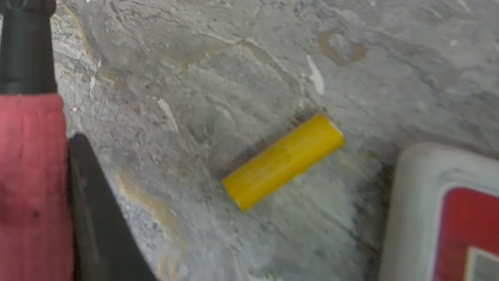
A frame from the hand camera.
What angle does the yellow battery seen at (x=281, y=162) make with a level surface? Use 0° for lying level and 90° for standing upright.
1 degree
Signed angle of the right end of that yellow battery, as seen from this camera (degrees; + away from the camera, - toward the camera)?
4
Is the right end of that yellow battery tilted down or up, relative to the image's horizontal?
up
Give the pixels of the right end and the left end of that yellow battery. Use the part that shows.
(x=334, y=124) and (x=232, y=197)
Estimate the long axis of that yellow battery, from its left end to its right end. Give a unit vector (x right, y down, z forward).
[0.79, -0.62, 0.05]
